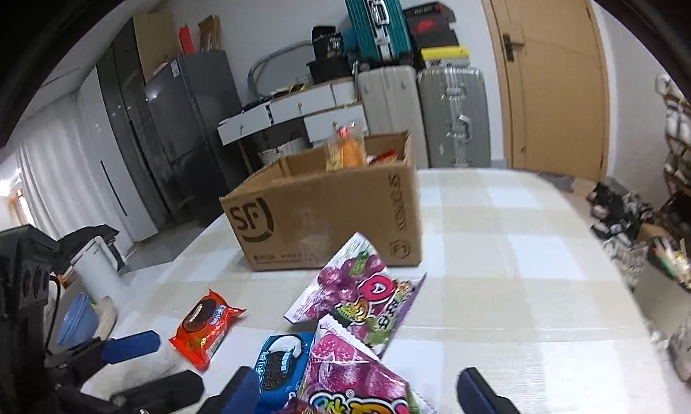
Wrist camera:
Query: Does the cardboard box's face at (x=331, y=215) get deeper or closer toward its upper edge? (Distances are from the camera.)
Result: closer
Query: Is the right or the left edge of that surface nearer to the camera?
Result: the right edge
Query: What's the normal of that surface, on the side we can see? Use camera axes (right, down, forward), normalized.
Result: x=-0.27, y=0.42, z=-0.86
